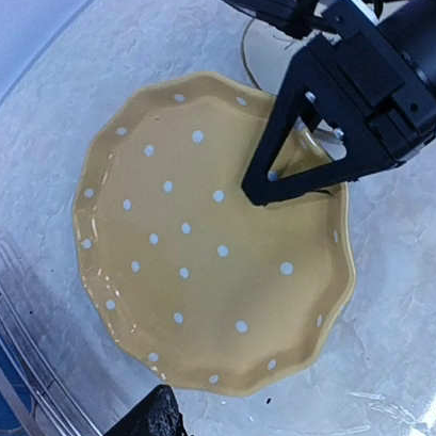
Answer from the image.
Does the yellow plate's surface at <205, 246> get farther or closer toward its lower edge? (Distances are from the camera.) farther
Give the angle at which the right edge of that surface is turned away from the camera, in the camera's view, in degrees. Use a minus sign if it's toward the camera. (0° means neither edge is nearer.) -27
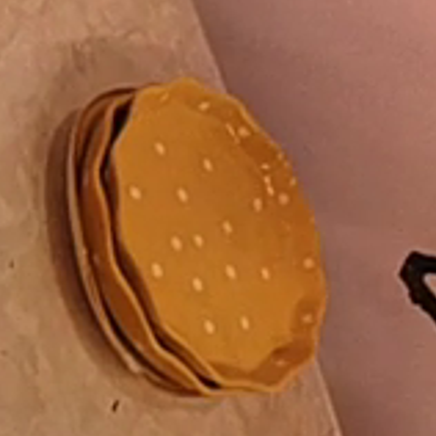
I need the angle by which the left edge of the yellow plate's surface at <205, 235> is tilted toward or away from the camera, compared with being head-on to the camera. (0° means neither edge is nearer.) toward the camera by 52°
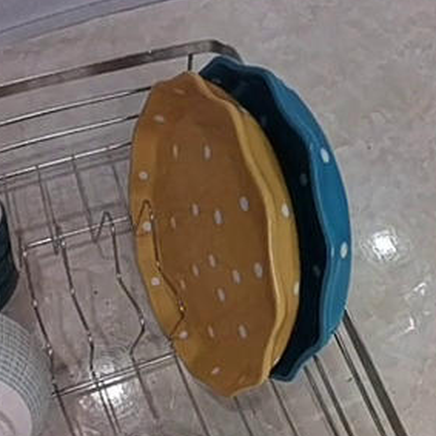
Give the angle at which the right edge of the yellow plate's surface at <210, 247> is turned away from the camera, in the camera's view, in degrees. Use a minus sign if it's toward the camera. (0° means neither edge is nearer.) -65
